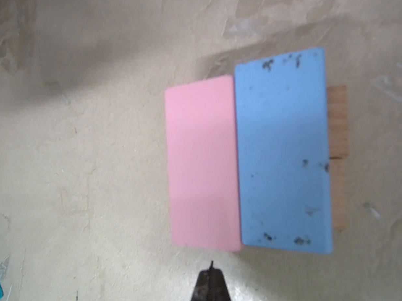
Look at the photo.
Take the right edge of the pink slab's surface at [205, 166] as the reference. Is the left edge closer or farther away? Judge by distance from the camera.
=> Farther away
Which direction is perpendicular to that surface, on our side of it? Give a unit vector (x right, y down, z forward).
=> x=-0.42, y=-0.01, z=-0.91
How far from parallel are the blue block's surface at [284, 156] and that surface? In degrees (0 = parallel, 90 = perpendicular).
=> 1 degree
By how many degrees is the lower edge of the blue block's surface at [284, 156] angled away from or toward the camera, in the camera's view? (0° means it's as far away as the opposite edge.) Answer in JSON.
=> {"direction": "away", "degrees": 1}
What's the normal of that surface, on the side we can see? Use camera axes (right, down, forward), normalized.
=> x=-0.43, y=-0.01, z=-0.90
